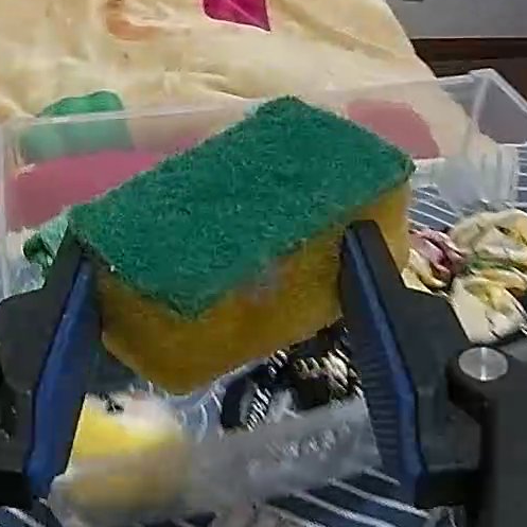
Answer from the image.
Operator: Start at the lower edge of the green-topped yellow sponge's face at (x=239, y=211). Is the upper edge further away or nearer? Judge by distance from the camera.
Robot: further away
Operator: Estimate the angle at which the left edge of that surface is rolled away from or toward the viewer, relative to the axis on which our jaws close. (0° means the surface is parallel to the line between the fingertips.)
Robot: 0 degrees
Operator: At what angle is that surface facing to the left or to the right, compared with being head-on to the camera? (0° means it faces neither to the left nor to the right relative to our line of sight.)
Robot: 2 degrees right
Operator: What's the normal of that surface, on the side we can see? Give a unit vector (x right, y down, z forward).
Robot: (0.05, -0.63, -0.77)
